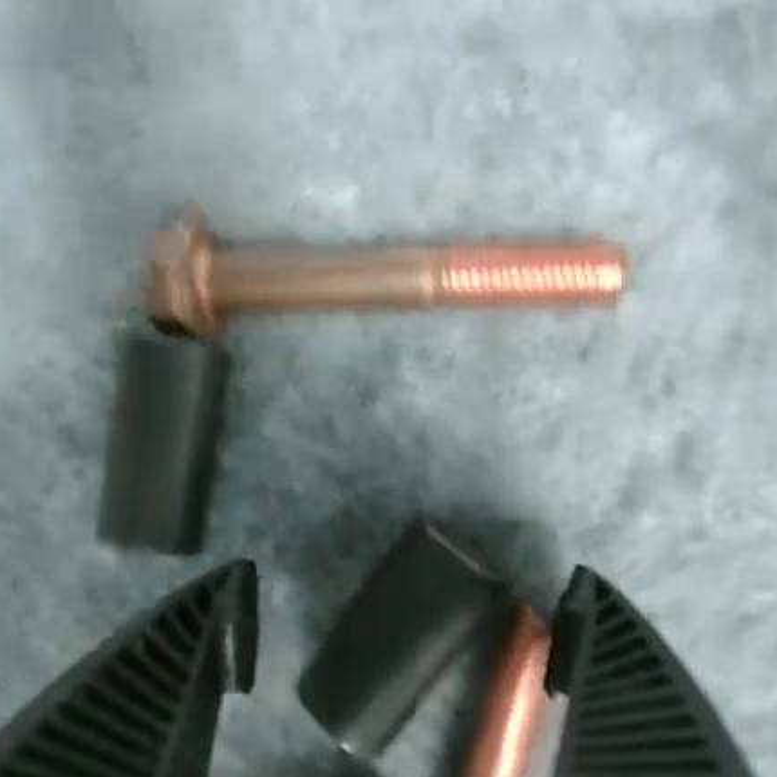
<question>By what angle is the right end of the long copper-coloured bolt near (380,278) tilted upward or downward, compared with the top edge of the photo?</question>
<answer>Upward by 2°</answer>
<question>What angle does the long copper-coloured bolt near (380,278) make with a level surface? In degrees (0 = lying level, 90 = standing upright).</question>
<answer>3°</answer>
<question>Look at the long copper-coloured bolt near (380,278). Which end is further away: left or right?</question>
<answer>The left end</answer>
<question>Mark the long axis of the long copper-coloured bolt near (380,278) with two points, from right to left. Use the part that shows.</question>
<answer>(625,271) and (146,284)</answer>
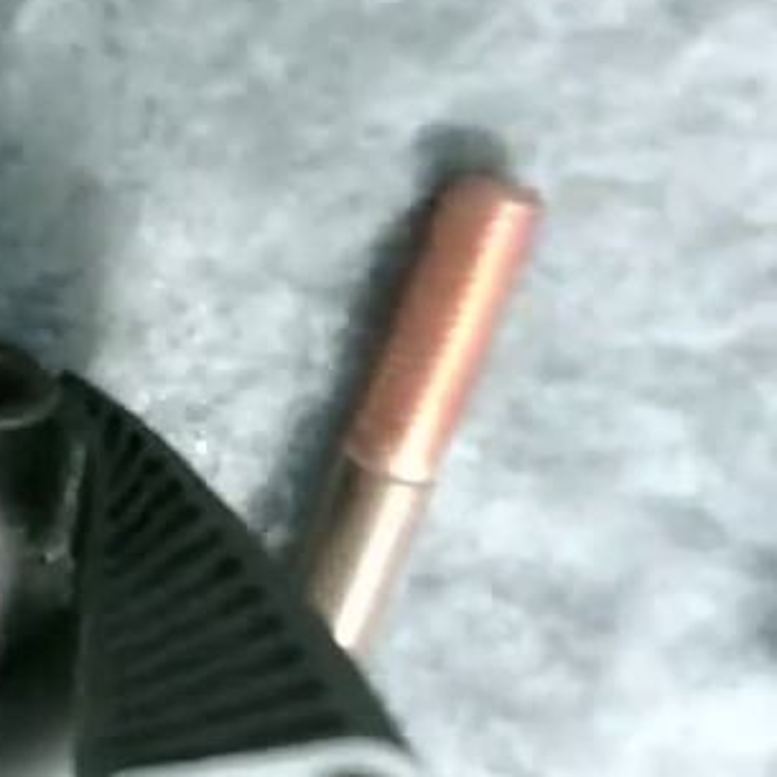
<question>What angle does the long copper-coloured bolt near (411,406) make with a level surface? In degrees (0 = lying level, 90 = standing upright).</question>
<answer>2°</answer>
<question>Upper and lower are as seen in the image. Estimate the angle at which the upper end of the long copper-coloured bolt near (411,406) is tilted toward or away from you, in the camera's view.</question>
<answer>Toward me by 23°</answer>
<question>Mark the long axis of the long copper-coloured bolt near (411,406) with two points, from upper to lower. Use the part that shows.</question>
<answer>(498,178) and (323,638)</answer>
